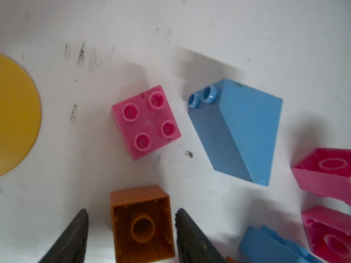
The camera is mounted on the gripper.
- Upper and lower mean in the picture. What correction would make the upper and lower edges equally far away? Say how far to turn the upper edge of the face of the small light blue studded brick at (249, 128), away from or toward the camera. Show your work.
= Normal (right, down, forward): (0.40, -0.03, -0.92)
Result: Turn it toward the camera by 4°
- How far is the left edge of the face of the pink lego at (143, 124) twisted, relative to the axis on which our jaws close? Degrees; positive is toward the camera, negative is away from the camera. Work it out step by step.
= Normal (right, down, forward): (0.45, -0.04, -0.89)
Line between the fingertips: (0.96, -0.01, 0.29)
Result: 10
